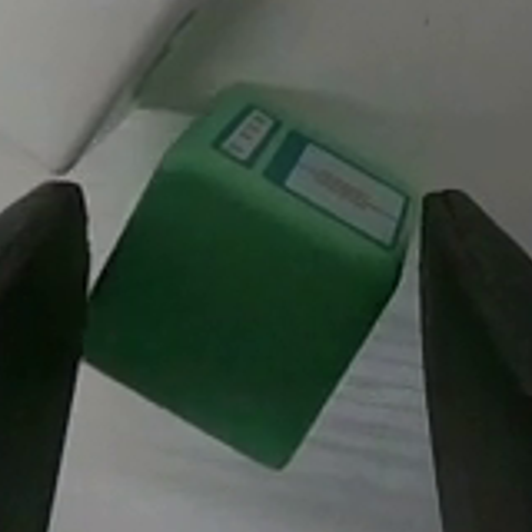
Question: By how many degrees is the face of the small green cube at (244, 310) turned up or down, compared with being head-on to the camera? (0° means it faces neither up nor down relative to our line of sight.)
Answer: Down by 21 deg.

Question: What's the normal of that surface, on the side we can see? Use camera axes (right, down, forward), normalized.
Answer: (-0.14, 0.33, -0.93)

